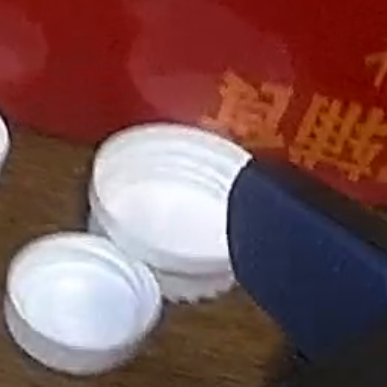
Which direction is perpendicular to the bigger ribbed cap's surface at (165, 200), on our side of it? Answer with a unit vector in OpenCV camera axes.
(0.29, -0.66, -0.69)
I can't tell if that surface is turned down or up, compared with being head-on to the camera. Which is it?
Up.
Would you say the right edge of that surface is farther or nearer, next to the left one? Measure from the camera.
Farther.
